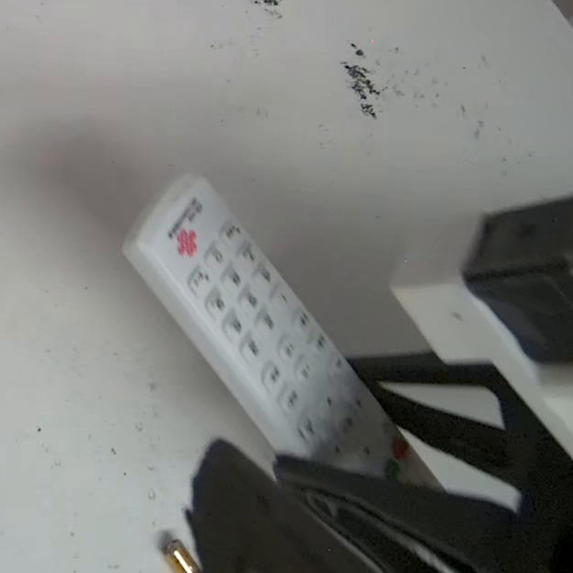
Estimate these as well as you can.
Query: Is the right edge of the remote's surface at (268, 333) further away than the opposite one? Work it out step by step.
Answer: Normal (right, down, forward): [0.75, -0.12, -0.65]
Result: yep
